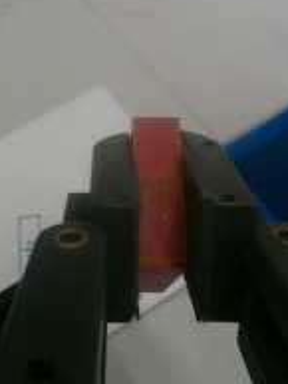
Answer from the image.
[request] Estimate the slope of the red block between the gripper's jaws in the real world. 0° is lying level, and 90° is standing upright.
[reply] 1 degree
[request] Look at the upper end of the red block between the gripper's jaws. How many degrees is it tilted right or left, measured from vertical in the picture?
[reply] left by 2 degrees
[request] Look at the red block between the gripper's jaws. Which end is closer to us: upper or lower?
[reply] the lower end
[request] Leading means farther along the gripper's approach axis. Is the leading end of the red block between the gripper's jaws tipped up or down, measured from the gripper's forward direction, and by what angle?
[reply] up by 41 degrees
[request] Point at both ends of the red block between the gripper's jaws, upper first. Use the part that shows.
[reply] x=157, y=118 and x=164, y=291
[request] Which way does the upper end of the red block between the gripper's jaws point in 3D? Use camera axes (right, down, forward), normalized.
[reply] [-0.01, -0.90, 0.43]
